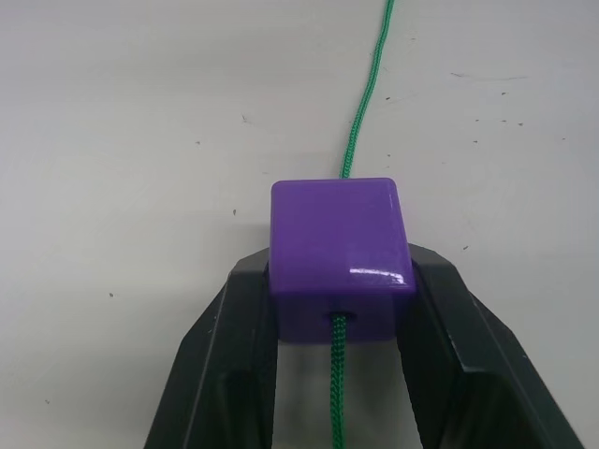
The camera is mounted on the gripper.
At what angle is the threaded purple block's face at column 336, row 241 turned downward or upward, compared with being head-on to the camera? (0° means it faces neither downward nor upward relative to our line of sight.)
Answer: 31° up
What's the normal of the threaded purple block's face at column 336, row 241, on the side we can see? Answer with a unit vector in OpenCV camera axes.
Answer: x=-0.06, y=-0.55, z=-0.83
